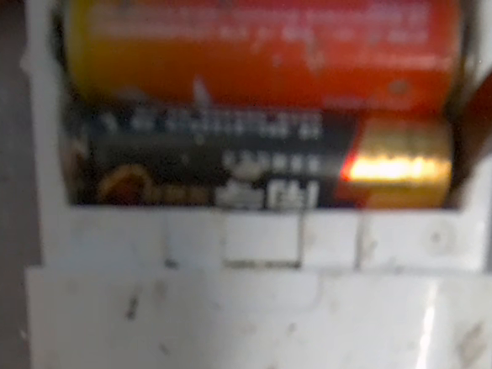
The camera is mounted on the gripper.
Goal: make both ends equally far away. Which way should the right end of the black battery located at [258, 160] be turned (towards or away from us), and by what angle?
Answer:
Turn it away from us by 1°.
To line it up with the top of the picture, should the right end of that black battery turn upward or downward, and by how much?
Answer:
Turn it upward by 2°.
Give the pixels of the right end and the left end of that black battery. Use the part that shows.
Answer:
[453, 166] and [62, 154]
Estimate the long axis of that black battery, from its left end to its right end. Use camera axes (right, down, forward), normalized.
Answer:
[1.00, 0.02, -0.04]
